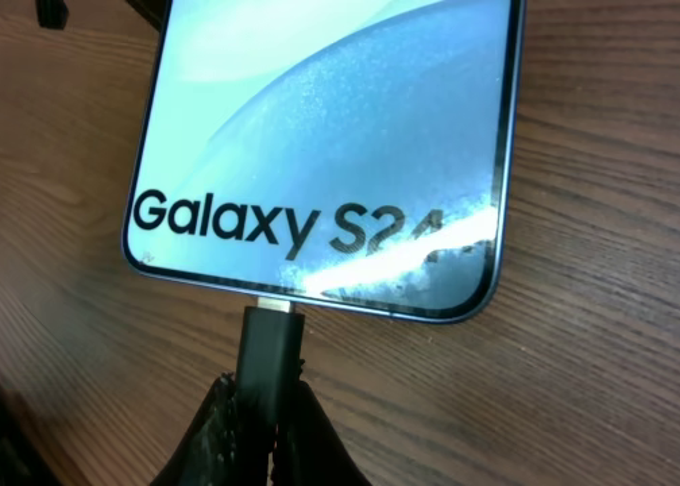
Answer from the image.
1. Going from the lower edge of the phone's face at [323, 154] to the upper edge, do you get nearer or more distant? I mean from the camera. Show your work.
Normal (right, down, forward): (-0.20, -0.16, -0.97)
Result: more distant
